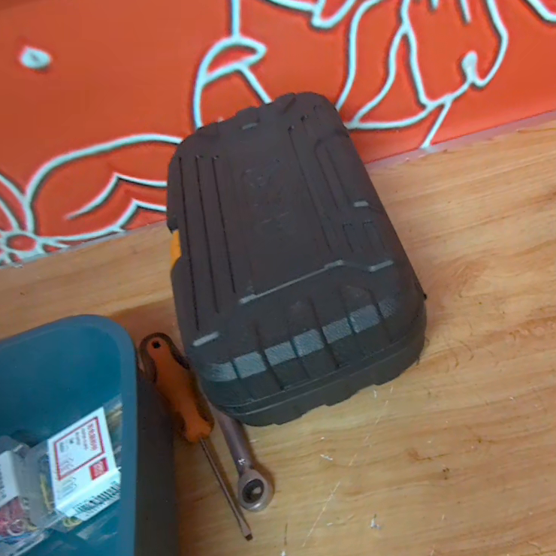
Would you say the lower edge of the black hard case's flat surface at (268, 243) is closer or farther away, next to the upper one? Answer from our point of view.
closer
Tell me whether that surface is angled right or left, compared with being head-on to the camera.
left
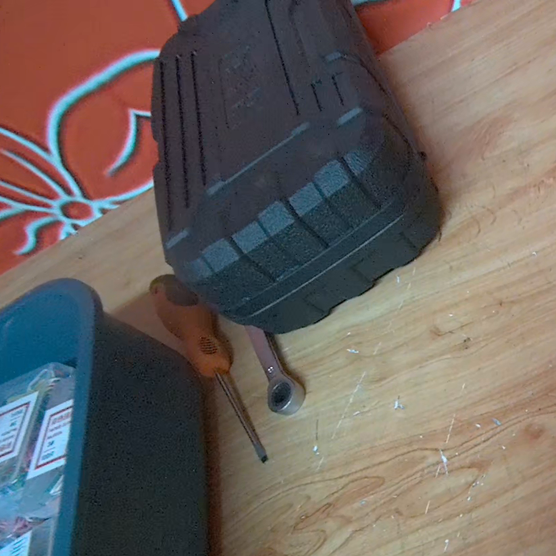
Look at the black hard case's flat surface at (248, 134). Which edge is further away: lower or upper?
the upper edge
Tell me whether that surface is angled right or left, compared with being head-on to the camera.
left
